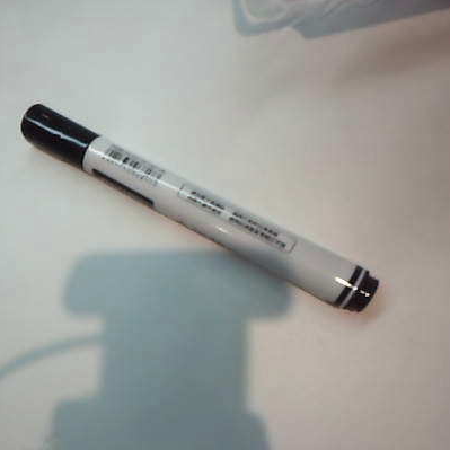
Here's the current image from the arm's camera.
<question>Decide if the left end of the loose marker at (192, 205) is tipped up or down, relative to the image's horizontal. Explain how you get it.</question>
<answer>Ends: left (23, 116); right (372, 299)
Result: Up.</answer>
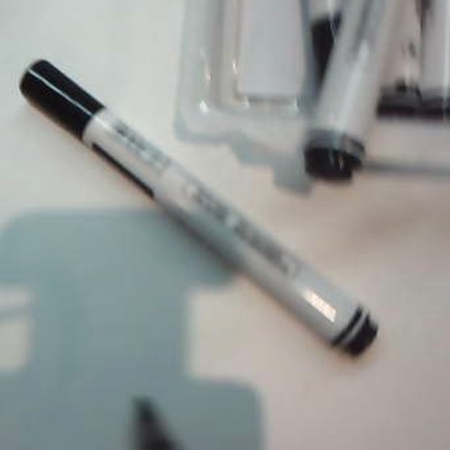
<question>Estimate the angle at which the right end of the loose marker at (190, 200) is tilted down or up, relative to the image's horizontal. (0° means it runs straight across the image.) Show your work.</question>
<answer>Ends: right (369, 346); left (26, 68)
Result: Down by 39°.</answer>
